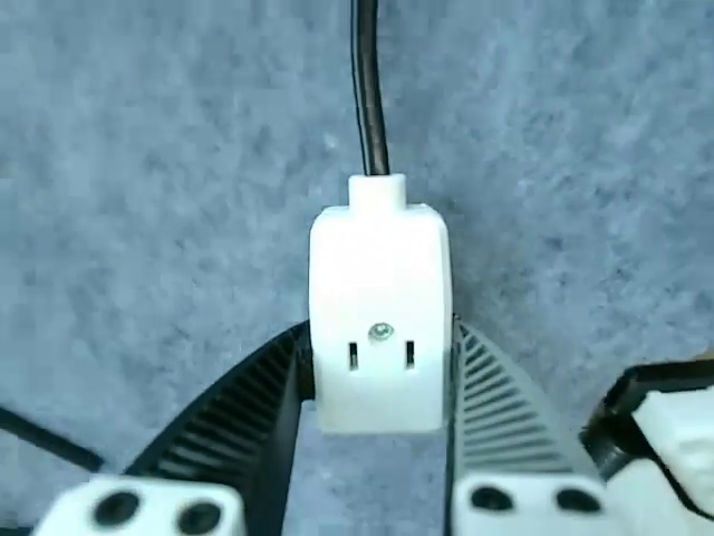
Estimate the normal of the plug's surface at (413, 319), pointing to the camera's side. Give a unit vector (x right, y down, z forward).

x=-0.03, y=0.23, z=-0.97

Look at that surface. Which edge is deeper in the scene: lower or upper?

The lower edge

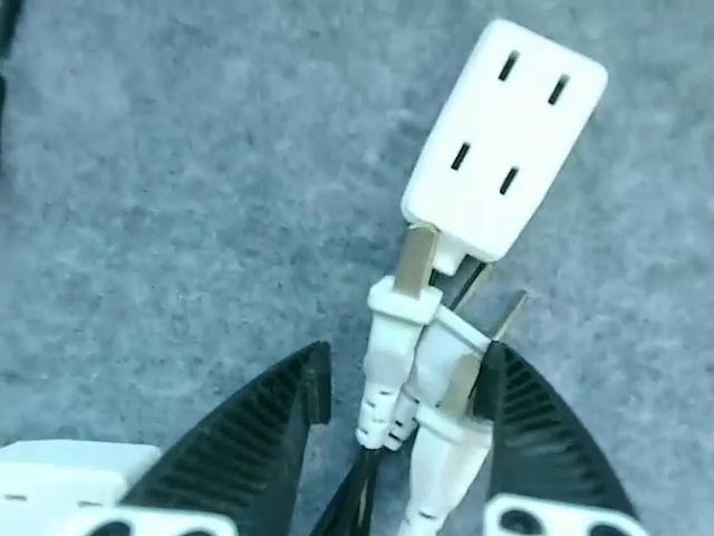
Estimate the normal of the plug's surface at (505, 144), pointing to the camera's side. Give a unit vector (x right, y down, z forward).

x=-0.14, y=0.01, z=-0.99

